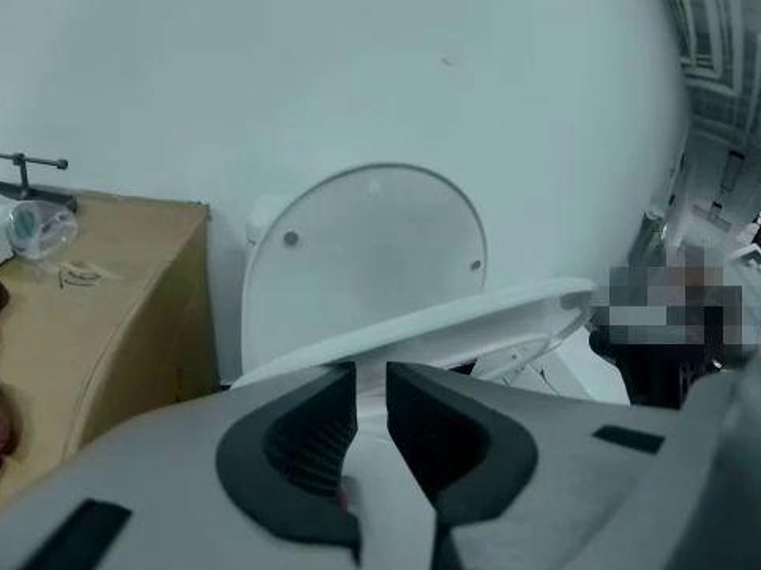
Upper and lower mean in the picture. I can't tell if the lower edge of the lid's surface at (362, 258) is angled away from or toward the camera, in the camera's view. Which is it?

away

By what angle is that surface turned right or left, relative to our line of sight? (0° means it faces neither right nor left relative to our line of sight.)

19 deg right

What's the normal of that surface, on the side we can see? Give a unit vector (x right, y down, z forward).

[0.37, 0.48, -0.79]

